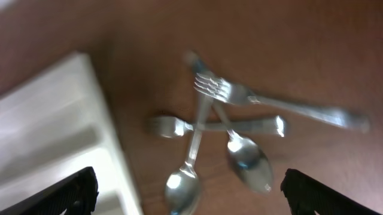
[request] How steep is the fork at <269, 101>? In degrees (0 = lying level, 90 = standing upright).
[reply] 0 degrees
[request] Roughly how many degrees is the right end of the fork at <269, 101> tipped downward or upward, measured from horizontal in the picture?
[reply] downward by 13 degrees
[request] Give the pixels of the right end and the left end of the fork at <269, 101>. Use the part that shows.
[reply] <370, 125> and <194, 83>
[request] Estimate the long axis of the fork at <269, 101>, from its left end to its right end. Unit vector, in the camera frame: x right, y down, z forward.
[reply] (0.94, 0.25, -0.22)
